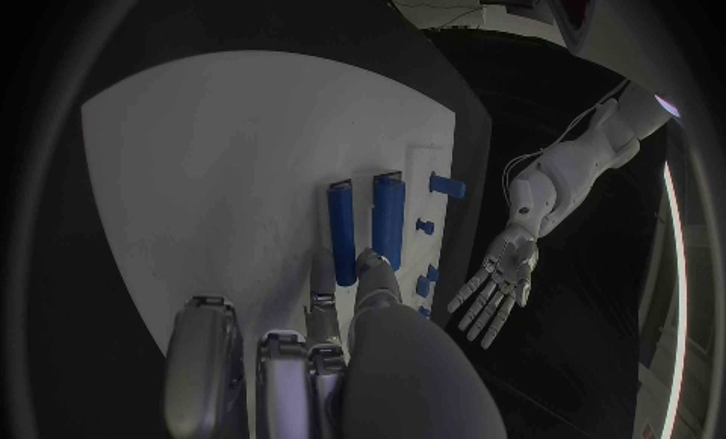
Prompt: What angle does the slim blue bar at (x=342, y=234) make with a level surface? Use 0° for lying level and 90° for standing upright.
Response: 3 deg.

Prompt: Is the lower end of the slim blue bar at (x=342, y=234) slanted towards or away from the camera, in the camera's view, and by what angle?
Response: Away from the camera by 25 deg.

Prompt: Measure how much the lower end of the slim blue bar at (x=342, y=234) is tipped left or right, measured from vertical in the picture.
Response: Right by 5 deg.

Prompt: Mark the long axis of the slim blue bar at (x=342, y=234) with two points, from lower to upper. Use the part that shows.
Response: (x=347, y=285) and (x=338, y=182)

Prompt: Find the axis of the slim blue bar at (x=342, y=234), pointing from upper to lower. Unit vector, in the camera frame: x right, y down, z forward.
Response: [0.04, 0.93, 0.35]

